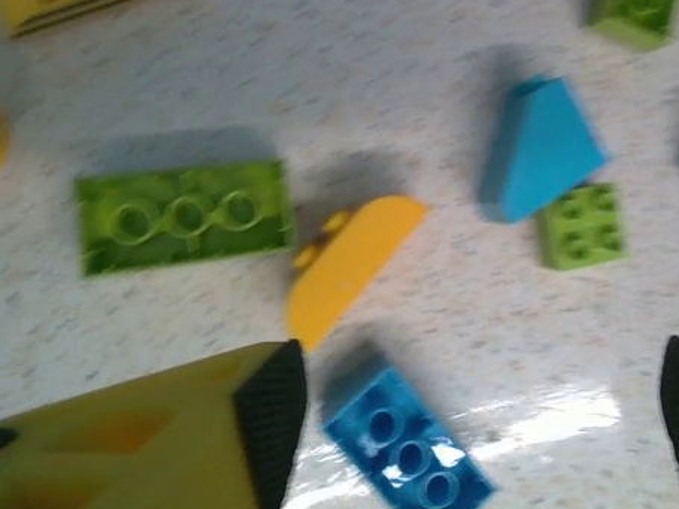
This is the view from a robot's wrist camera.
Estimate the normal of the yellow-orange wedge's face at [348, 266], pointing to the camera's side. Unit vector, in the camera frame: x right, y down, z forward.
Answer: (0.09, 0.12, -0.99)
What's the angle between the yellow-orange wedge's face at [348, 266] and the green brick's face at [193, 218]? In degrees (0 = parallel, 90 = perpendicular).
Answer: 1 degree
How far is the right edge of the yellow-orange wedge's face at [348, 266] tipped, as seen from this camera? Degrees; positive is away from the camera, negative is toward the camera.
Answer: 6
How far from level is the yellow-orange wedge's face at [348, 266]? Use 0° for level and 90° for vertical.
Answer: 2 degrees
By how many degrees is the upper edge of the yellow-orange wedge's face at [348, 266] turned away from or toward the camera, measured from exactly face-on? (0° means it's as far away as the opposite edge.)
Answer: toward by 8 degrees
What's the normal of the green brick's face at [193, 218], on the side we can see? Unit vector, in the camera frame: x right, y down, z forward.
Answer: (0.09, 0.11, -0.99)
